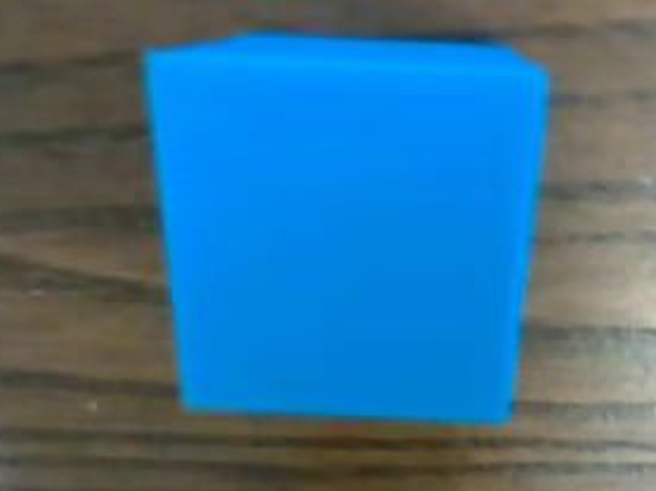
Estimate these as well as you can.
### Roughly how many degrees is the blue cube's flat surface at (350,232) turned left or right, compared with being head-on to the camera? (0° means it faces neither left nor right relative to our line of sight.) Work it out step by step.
Normal (right, down, forward): x=-0.11, y=0.27, z=-0.96
Result: 5° left

